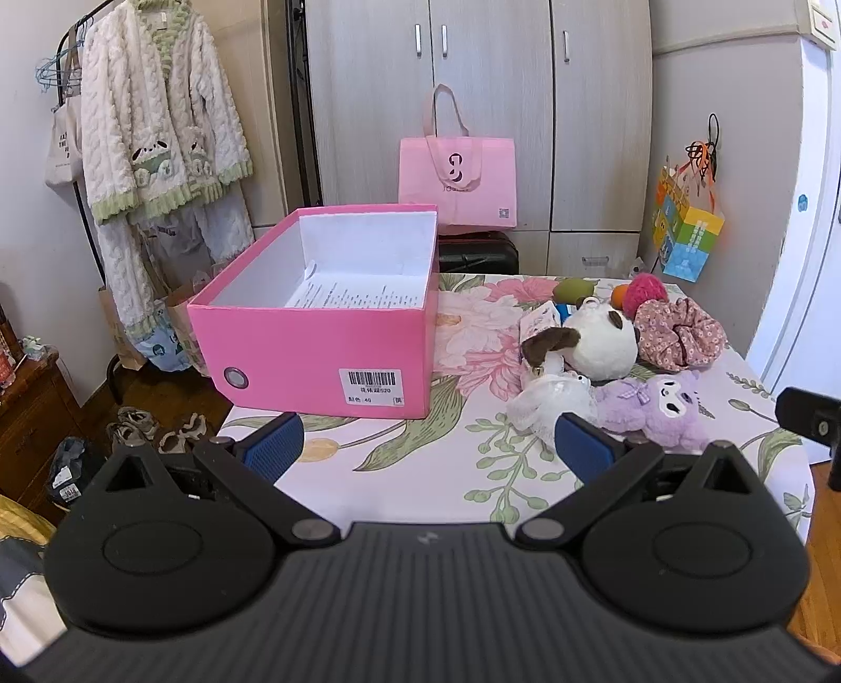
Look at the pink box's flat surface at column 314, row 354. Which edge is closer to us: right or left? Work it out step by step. Normal (right, down, forward): (-0.09, 0.57, -0.82)
Result: the right edge
